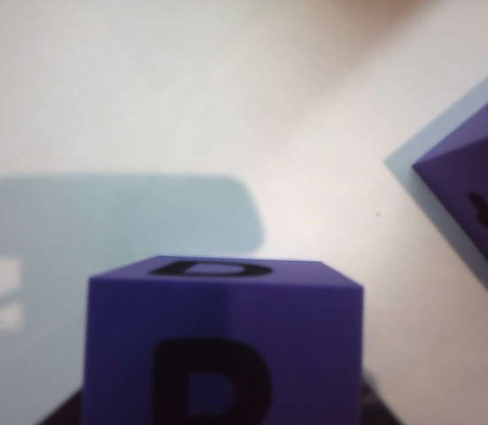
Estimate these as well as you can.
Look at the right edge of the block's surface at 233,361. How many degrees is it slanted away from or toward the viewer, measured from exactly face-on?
3 degrees toward
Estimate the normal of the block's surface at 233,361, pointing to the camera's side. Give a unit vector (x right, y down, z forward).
(-0.02, 0.06, -1.00)
